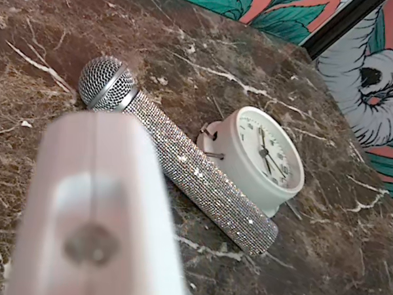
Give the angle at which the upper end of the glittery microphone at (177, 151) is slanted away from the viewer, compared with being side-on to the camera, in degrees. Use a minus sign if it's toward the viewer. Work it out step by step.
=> Ends: upper (91, 59); lower (267, 249)
Axis, lower to upper (right, down, forward): x=-0.67, y=-0.70, z=-0.26
Result: -15
